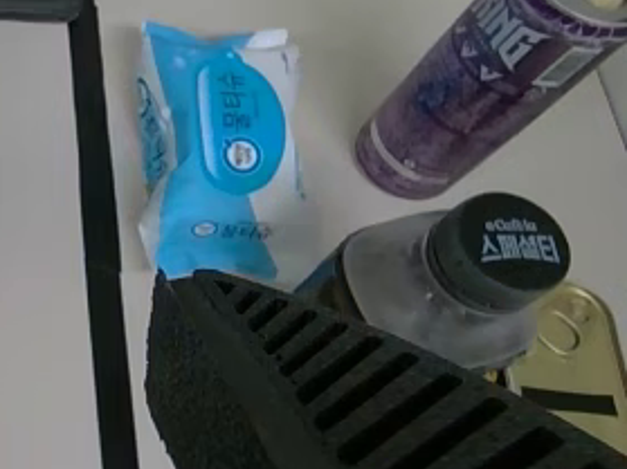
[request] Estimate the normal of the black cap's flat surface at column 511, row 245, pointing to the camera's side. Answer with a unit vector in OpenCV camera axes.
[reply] (0.37, -0.40, -0.84)
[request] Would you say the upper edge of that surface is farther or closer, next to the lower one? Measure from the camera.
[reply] farther
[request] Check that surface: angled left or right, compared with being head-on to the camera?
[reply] right
